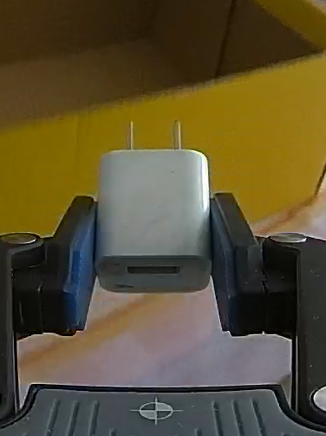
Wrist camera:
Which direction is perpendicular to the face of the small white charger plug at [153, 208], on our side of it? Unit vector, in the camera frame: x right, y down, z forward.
[-0.01, -0.43, -0.90]

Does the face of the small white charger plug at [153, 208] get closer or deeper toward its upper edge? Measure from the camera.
Deeper.

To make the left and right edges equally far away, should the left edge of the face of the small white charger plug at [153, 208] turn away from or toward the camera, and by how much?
Turn it toward the camera by 1°.

